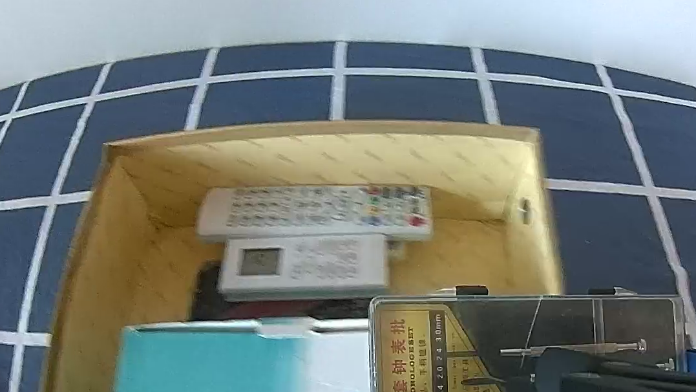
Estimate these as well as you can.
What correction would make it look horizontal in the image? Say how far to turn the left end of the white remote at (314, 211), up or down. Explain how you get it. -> Ends: left (197, 217); right (432, 209)
Result: Turn it 2° up
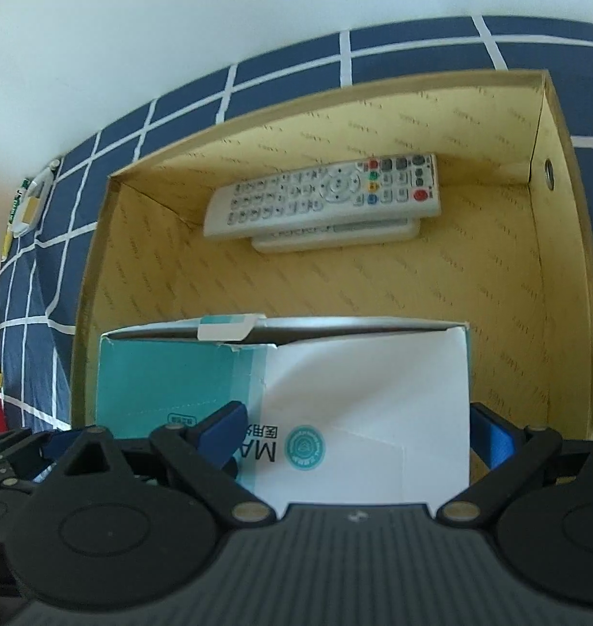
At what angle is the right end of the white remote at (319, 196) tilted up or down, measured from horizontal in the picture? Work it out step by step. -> Ends: right (438, 182); left (201, 221)
Result: 9° up
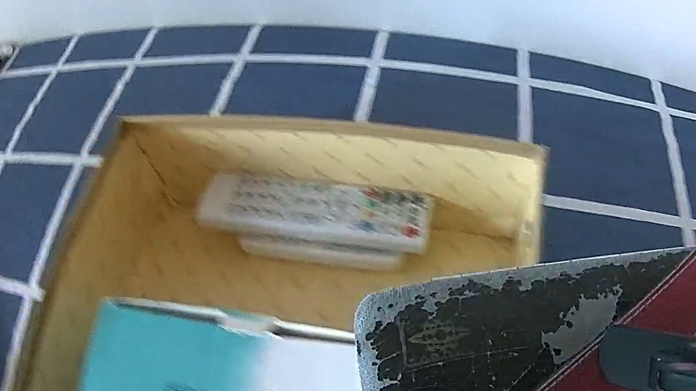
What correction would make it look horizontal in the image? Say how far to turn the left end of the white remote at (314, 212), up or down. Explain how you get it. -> Ends: left (199, 197); right (429, 229)
Result: Turn it 8° down
